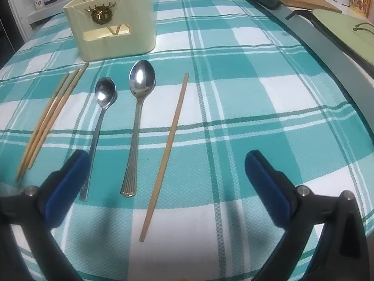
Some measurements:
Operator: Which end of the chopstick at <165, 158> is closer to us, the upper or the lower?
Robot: Lower.
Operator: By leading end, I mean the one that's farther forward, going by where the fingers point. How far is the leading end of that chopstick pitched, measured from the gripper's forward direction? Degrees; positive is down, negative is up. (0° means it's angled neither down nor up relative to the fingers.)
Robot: -30
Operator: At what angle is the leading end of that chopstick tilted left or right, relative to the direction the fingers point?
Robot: 15° right.
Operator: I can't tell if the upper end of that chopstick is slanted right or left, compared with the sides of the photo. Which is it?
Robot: Right.
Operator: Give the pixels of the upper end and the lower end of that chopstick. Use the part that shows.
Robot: <187, 72> and <141, 241>
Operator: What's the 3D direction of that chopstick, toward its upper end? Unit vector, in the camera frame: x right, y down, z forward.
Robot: (0.17, -0.83, 0.53)
